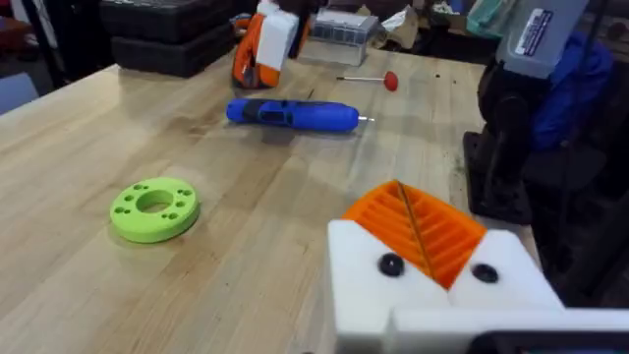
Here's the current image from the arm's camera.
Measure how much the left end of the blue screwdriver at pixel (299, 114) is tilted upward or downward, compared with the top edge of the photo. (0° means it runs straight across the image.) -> up by 4 degrees
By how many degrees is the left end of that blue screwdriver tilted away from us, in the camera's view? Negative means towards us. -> 8
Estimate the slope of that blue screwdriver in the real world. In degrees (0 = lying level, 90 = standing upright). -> 2 degrees
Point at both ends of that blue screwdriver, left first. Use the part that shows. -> (226, 109) and (370, 120)
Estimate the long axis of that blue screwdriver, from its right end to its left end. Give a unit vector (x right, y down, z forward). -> x=-0.99, y=-0.09, z=0.07
